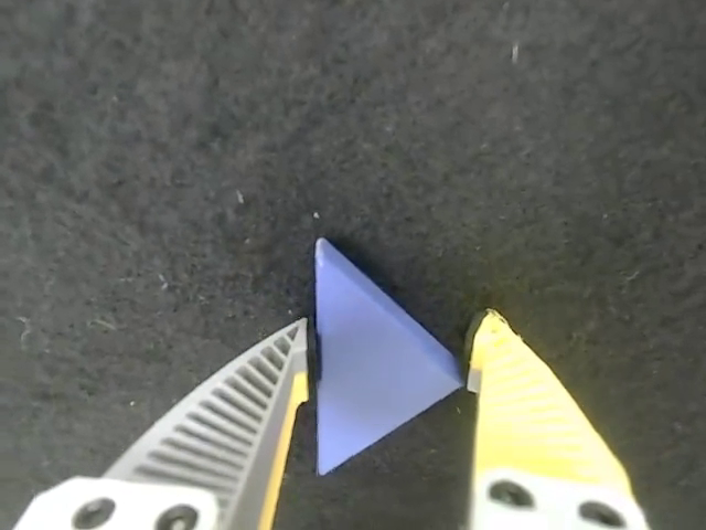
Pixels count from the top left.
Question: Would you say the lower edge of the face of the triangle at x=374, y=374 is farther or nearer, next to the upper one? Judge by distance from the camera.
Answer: Farther.

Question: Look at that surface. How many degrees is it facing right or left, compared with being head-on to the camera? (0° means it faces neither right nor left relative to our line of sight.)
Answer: 5° left.

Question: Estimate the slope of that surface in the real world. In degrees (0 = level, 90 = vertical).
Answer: 5°.

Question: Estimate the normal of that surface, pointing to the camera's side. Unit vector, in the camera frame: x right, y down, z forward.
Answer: x=-0.10, y=0.41, z=-0.91

